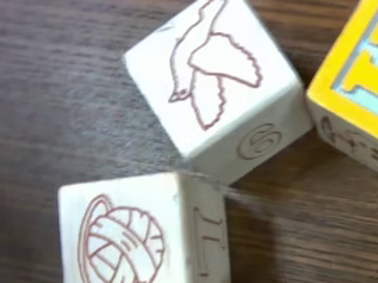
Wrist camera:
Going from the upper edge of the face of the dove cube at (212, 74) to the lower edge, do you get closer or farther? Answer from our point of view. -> Closer.
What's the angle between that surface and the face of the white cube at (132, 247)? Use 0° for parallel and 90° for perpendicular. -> 0°.
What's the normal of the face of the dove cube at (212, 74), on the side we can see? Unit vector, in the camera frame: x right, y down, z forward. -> x=-0.38, y=-0.27, z=-0.88
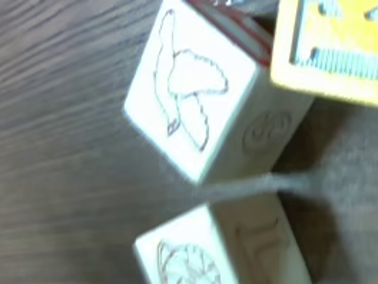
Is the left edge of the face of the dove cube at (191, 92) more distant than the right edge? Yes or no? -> Yes.
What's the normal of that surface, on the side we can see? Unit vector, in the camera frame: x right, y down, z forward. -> x=-0.68, y=0.05, z=-0.73
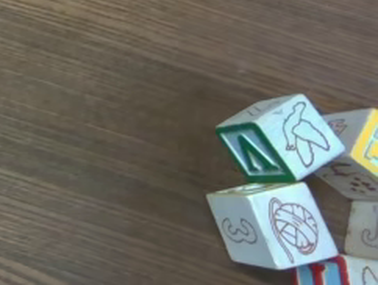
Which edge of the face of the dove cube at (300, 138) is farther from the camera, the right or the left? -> Right.
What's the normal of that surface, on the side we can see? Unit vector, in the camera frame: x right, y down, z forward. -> x=0.53, y=-0.13, z=-0.84
